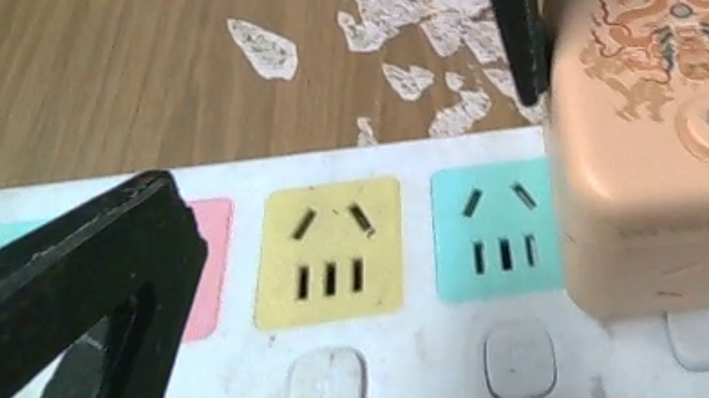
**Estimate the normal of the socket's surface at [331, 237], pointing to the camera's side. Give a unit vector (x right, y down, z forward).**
(-0.19, -0.44, -0.88)

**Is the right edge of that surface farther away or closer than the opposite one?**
closer

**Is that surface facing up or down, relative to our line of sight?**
up

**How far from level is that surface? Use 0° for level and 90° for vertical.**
1°

